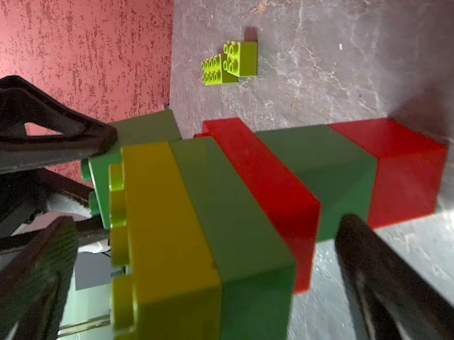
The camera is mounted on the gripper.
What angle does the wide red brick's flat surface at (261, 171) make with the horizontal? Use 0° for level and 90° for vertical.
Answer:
90 degrees
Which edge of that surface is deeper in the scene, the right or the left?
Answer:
The right edge
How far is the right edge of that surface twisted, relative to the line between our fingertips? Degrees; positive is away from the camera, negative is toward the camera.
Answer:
3
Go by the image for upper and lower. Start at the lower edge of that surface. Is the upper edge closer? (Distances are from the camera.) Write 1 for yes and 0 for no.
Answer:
0
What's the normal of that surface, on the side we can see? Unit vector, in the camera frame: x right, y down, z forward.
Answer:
(0.09, -0.84, -0.53)
